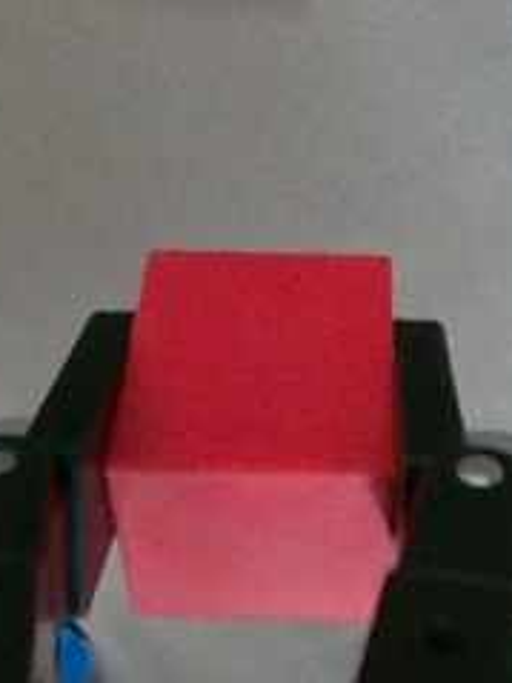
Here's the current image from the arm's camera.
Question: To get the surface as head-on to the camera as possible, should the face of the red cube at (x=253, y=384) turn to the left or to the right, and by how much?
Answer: turn it 2° right

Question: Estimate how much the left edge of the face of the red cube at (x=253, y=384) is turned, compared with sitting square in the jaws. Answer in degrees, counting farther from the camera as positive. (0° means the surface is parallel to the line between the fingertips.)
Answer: -2

